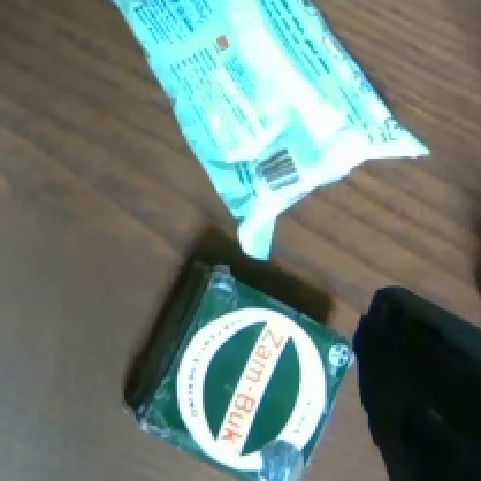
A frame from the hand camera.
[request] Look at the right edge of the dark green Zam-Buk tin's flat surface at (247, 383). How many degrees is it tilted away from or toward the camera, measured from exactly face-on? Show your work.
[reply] Normal (right, down, forward): [0.41, 0.07, -0.91]
Result: Away by 24 deg
